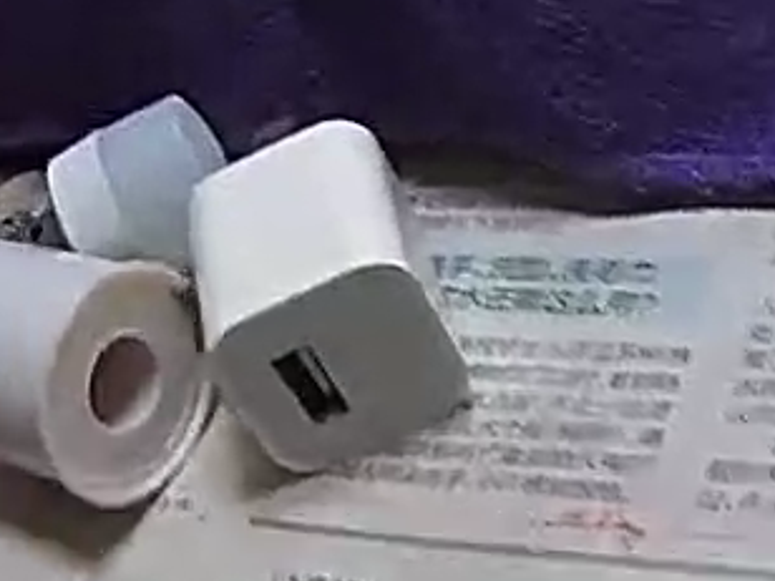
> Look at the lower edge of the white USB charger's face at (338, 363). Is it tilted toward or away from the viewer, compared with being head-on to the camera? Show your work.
Normal (right, down, forward): [0.16, 0.60, -0.78]
Result: Away from the viewer
